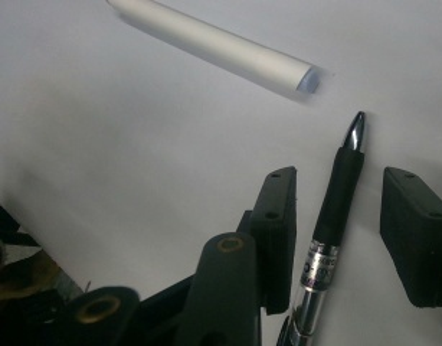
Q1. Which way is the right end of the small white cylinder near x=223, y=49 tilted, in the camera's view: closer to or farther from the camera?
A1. Closer to the camera

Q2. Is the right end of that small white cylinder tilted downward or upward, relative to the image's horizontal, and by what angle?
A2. Downward by 22 degrees

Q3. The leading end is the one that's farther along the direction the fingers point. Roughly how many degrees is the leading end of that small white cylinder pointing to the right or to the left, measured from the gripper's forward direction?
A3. To the left by 57 degrees

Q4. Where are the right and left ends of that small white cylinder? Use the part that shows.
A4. x=316, y=86 and x=108, y=4

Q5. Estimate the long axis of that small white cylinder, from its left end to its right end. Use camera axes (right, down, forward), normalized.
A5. [0.67, 0.44, -0.60]

